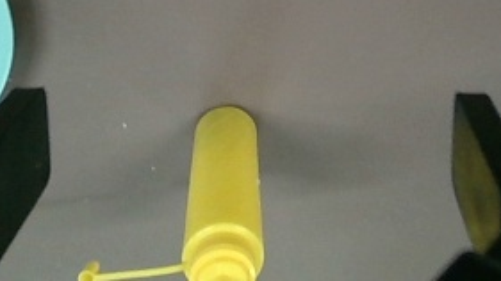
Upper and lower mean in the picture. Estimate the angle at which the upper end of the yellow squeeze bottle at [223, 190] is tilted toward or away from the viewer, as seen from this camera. away by 52°
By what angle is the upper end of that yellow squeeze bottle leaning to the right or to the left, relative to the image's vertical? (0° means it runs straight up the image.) right by 2°
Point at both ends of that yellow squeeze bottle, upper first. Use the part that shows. [227, 107] and [219, 280]
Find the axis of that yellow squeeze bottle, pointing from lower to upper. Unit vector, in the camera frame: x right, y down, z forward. x=-0.02, y=-0.58, z=0.81
